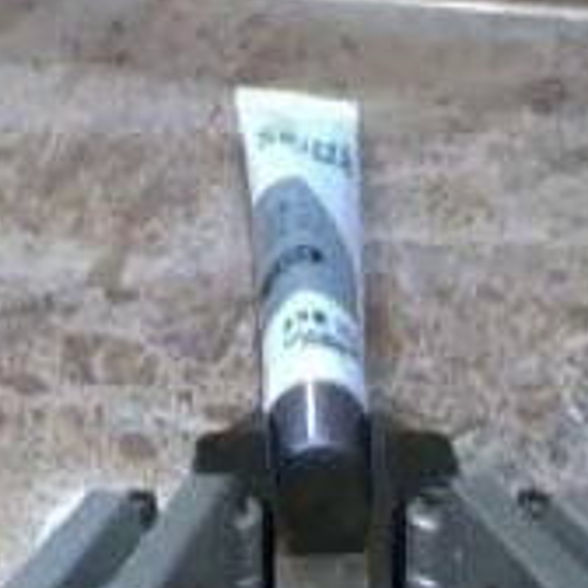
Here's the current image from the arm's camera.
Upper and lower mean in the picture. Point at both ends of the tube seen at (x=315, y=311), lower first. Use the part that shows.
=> (x=332, y=551) and (x=298, y=80)
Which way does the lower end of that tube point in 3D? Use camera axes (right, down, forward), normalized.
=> x=0.04, y=0.56, z=-0.83
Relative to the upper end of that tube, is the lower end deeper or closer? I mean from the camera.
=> Closer
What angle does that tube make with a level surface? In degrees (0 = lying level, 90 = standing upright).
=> 78 degrees
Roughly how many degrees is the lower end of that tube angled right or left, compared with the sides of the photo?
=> 4 degrees right
